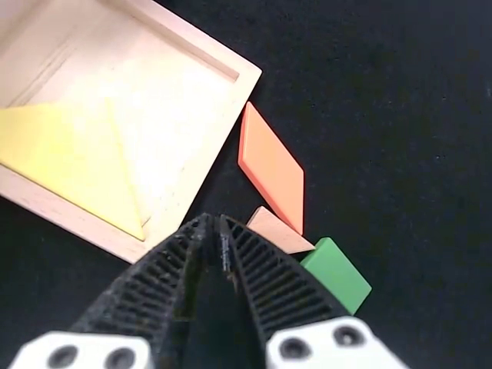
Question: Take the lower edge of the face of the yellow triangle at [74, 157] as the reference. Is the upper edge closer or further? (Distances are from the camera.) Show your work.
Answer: Normal (right, down, forward): [0.33, -0.27, -0.90]
Result: Further.

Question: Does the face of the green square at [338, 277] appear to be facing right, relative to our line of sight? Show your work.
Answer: Normal (right, down, forward): [0.33, -0.25, -0.91]
Result: Yes.

